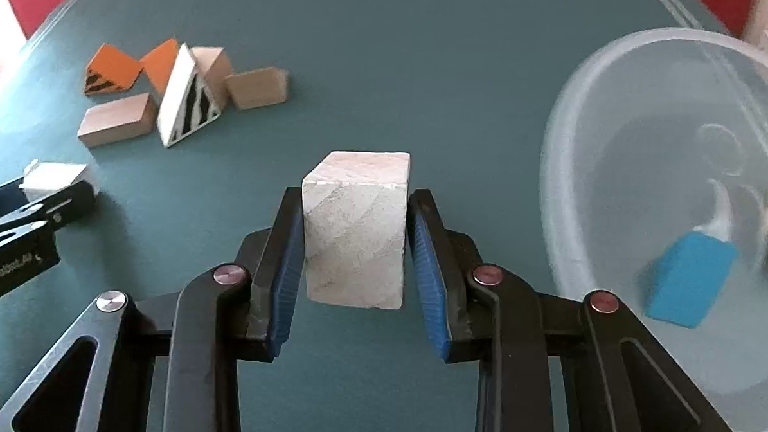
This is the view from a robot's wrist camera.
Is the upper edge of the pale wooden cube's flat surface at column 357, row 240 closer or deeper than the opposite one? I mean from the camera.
closer
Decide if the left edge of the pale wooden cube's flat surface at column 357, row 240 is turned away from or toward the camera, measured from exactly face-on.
away
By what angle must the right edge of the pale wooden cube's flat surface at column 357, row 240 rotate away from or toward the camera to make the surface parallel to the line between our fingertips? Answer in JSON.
{"turn": "away", "degrees": 10}
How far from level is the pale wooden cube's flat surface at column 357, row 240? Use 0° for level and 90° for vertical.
49 degrees
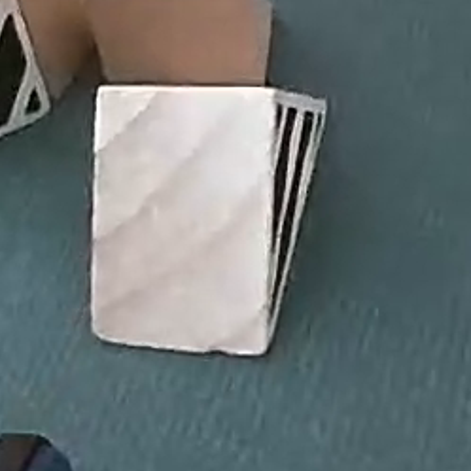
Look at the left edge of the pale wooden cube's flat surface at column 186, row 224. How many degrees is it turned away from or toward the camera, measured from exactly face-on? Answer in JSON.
{"direction": "away", "degrees": 19}
